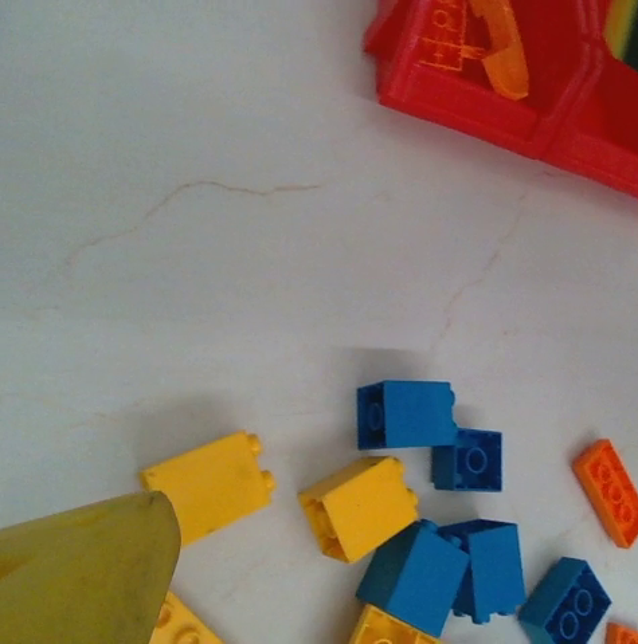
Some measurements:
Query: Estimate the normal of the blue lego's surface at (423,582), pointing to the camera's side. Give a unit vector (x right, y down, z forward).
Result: x=0.34, y=-0.21, z=-0.92
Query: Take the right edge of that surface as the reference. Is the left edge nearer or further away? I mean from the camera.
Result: nearer
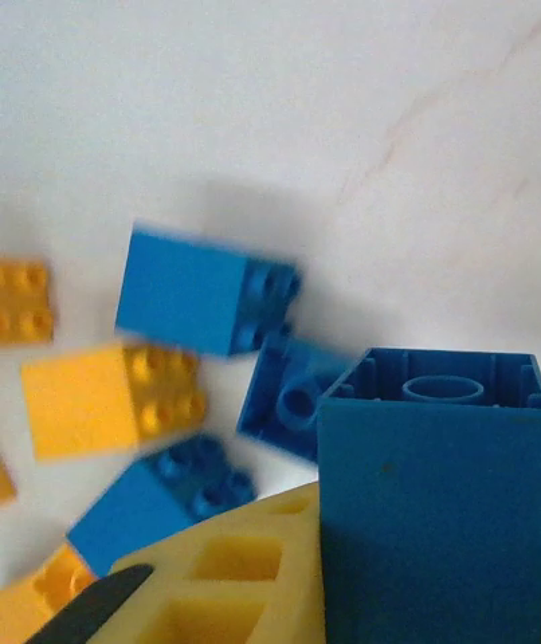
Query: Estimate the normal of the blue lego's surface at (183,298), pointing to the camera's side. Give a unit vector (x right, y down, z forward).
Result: x=-0.47, y=0.03, z=-0.88
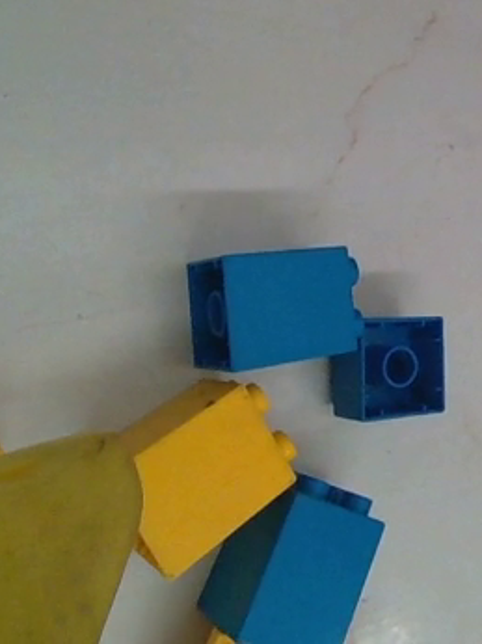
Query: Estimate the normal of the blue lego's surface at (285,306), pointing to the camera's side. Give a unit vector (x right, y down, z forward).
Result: x=0.35, y=0.01, z=-0.94
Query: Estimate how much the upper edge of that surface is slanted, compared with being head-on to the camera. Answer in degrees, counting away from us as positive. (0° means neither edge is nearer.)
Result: 0
